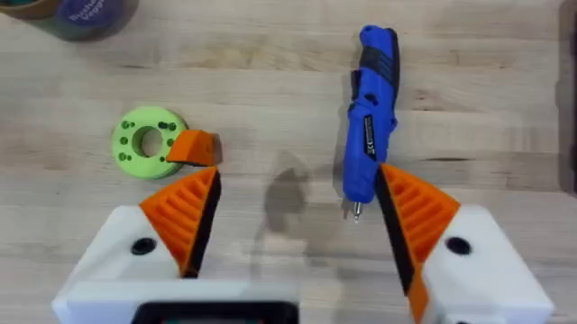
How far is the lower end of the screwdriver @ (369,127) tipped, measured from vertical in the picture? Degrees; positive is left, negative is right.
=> 9
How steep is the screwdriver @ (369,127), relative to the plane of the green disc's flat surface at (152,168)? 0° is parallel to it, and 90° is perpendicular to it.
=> 3°
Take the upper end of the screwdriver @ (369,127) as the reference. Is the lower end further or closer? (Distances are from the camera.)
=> closer
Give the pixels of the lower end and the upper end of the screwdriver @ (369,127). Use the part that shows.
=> (353,221) and (385,26)
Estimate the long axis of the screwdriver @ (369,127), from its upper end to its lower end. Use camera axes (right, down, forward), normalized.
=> [-0.19, 0.97, -0.12]
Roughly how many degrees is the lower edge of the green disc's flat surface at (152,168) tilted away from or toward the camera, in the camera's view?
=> 4° toward
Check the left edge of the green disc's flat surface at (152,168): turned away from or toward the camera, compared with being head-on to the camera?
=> away
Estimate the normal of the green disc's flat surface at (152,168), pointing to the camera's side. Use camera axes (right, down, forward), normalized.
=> [-0.07, -0.08, -0.99]
